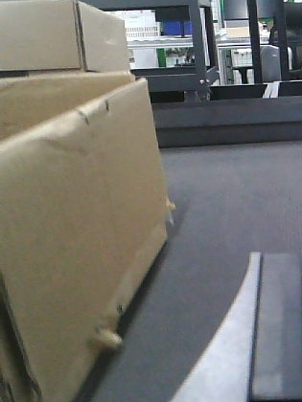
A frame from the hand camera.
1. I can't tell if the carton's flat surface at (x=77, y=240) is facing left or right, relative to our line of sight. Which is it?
Right.
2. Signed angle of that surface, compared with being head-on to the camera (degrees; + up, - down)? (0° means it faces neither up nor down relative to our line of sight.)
2
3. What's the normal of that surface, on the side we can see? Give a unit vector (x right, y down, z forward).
(0.96, -0.04, -0.29)
